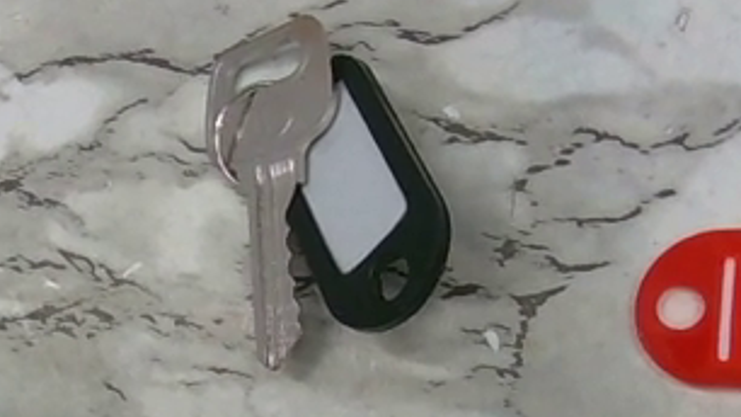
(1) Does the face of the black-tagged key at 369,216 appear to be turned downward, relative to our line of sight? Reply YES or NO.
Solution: NO
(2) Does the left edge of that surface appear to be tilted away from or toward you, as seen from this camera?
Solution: away
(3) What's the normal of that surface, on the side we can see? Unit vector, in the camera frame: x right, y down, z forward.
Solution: x=-0.68, y=-0.35, z=-0.65
